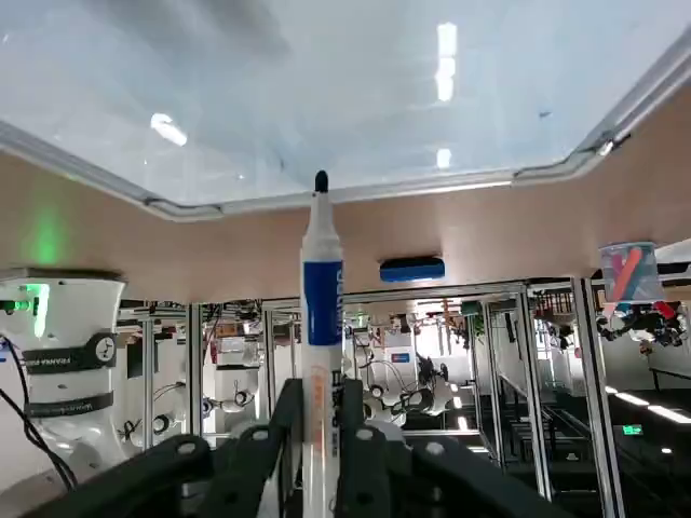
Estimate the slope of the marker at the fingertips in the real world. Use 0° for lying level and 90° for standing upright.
81°
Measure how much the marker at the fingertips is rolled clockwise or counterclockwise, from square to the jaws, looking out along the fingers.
0°
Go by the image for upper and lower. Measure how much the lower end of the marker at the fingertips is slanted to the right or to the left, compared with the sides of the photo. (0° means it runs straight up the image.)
0°
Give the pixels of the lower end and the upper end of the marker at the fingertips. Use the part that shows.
column 322, row 517 and column 320, row 171
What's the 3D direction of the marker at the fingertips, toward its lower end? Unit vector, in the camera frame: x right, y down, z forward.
(0.00, 1.00, 0.01)
